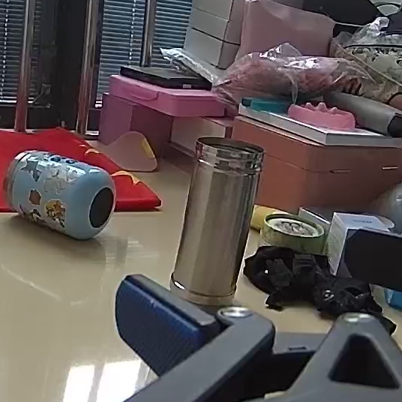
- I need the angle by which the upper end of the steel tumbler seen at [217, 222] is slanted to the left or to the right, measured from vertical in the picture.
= 12° right
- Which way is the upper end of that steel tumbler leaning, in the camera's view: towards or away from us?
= towards
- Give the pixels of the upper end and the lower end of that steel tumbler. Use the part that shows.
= [232, 139] and [198, 304]
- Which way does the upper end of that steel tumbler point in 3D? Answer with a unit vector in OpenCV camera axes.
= (0.18, -0.96, -0.22)
